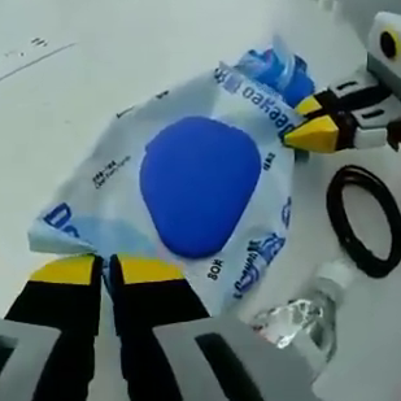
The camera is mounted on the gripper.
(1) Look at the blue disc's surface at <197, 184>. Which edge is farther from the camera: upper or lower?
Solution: upper
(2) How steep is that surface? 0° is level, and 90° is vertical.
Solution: 9 deg
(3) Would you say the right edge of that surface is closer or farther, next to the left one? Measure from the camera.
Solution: farther
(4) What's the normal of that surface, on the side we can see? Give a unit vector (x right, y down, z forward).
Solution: [0.41, -0.37, -0.83]
